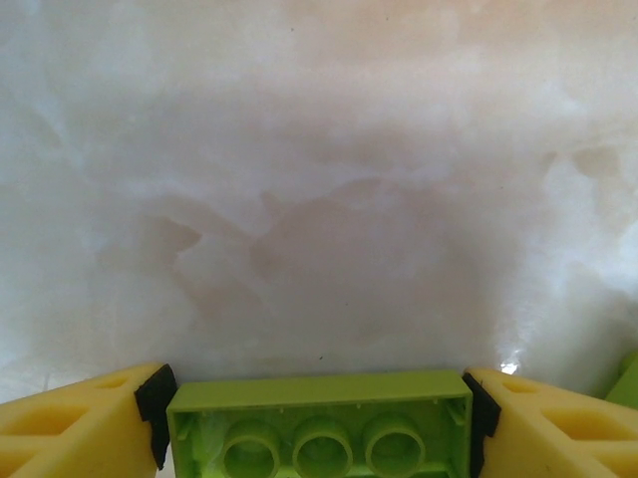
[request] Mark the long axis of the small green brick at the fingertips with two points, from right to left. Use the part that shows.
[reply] [476, 424] and [165, 430]
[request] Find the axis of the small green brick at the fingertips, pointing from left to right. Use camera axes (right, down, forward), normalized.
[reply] [1.00, -0.01, 0.03]
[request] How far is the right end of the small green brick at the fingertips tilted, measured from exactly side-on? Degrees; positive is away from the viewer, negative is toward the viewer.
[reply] 2
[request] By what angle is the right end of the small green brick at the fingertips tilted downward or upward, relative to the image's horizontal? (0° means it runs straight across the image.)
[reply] up by 1°
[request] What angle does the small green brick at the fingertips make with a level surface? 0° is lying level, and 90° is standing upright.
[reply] 0°
